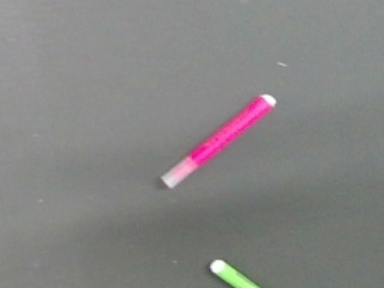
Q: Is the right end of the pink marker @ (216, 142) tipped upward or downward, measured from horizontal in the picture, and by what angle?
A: Up by 39°.
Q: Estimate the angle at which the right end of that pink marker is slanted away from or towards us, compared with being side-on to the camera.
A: Away by 9°.
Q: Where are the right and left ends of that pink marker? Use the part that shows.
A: (272, 97) and (164, 185)
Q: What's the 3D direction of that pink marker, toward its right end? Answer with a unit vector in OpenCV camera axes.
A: (0.76, -0.64, 0.12)
